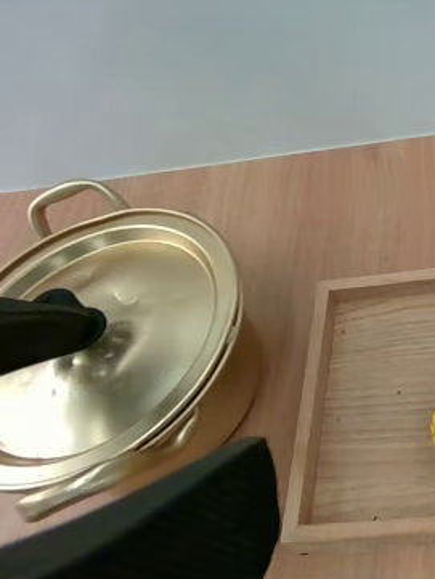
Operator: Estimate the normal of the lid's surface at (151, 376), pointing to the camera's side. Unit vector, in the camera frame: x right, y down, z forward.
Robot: x=-0.48, y=-0.54, z=-0.69
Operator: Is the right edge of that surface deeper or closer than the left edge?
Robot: closer
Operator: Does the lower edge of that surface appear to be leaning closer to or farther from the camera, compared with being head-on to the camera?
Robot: closer
